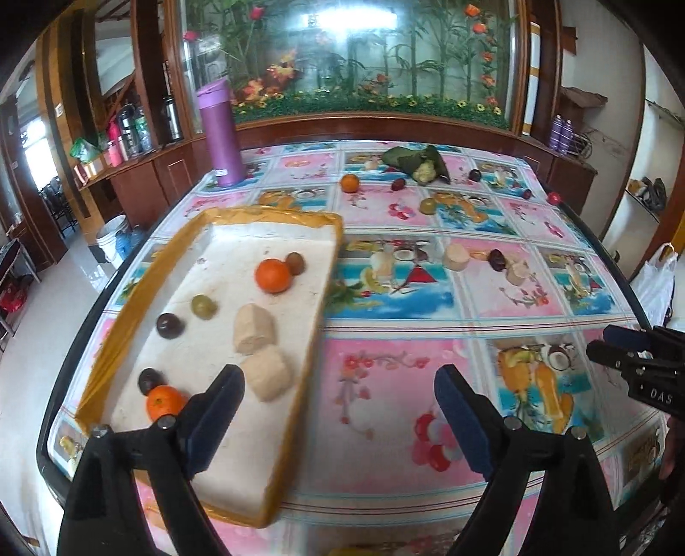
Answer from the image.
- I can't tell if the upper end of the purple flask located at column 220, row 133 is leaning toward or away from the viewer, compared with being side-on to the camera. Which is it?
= Toward the viewer
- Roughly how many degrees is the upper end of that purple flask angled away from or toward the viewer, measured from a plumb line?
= Away from the viewer by 1 degree
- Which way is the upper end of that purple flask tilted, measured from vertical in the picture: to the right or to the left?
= To the left
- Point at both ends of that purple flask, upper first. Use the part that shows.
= column 210, row 81 and column 233, row 185
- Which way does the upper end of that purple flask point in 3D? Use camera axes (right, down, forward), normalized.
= (-0.04, -0.72, -0.70)
